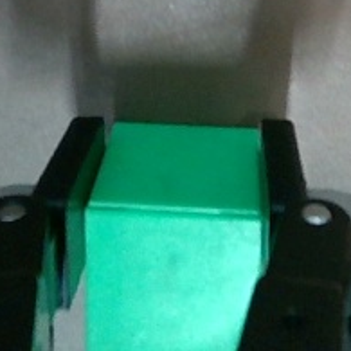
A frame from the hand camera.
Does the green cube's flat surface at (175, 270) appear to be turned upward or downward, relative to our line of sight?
down
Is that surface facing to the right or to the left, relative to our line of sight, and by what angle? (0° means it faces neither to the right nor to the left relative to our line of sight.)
5° left
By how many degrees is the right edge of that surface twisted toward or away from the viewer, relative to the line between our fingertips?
1° toward
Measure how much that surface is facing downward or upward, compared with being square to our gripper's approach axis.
4° down
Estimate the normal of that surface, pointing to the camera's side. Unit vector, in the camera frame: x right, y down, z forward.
x=-0.08, y=0.48, z=-0.87
